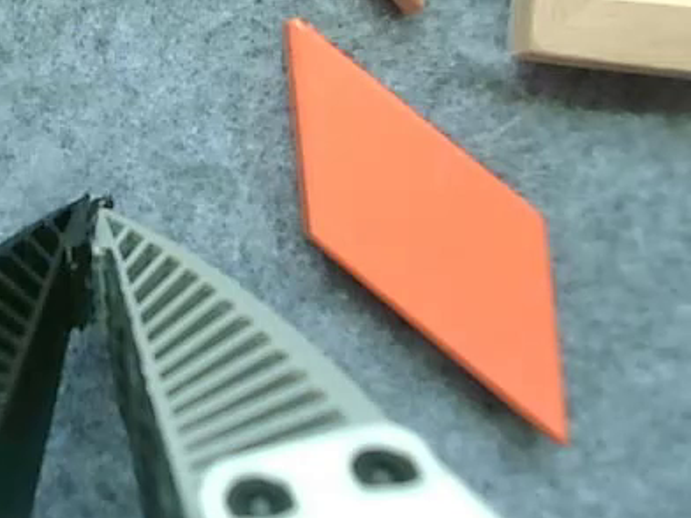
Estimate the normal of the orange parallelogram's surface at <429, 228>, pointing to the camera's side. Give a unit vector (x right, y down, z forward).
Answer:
x=0.22, y=0.12, z=-0.97
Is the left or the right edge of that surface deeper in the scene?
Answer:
right
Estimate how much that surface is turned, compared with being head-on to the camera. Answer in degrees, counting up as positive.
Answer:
-5
